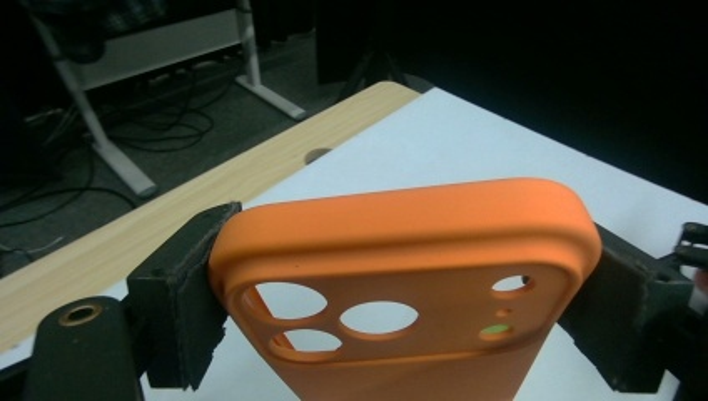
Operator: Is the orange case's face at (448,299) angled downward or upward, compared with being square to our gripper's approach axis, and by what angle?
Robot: downward by 26°
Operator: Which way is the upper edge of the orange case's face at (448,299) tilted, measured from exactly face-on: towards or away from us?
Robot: towards us
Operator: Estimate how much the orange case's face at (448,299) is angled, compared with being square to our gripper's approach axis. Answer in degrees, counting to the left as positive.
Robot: 1
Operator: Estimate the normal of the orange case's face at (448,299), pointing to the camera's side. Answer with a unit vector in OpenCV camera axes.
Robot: (-0.02, 0.69, -0.73)
